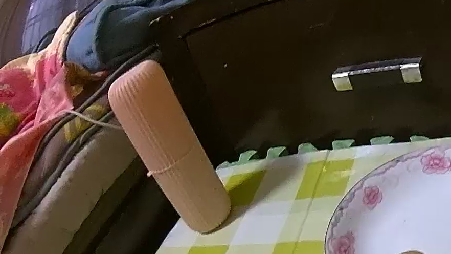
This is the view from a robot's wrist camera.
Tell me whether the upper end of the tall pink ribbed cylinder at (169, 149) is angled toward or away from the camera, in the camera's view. toward
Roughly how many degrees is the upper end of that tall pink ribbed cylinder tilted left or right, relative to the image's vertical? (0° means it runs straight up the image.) left by 30 degrees
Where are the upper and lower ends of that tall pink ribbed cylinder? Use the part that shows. (127, 70) and (217, 226)
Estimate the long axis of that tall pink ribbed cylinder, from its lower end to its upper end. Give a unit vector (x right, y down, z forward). x=-0.42, y=-0.83, z=-0.37
